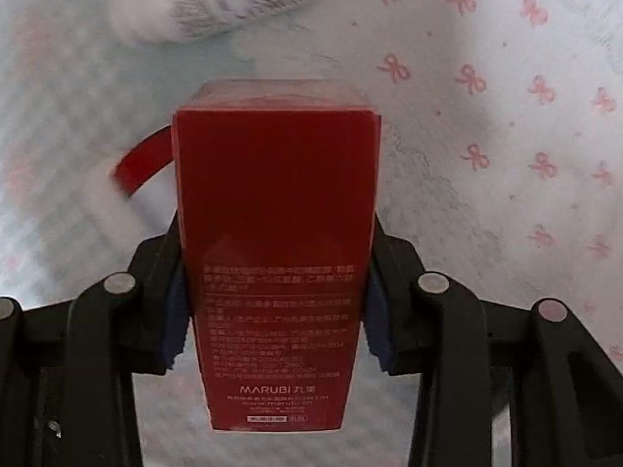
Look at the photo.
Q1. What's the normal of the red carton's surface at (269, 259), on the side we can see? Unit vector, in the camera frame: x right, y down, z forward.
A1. [0.08, 0.45, -0.89]

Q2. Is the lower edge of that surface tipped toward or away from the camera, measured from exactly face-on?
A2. Away

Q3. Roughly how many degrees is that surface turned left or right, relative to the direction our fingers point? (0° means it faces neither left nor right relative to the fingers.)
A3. 0 degrees

